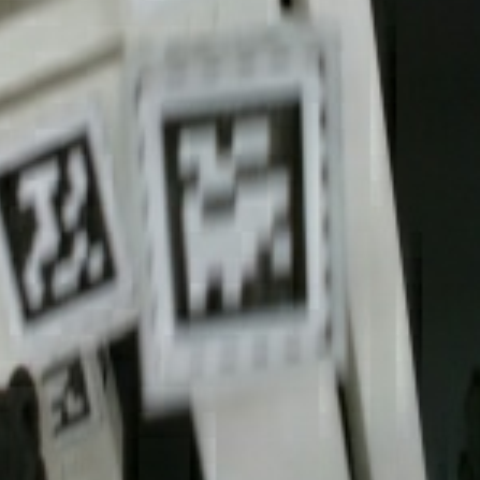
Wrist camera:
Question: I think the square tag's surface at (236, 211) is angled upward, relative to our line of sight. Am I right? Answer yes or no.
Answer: No.

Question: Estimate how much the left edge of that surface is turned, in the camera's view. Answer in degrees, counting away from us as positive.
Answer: -5

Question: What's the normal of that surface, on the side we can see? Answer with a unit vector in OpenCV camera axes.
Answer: x=0.09, y=0.27, z=-0.96

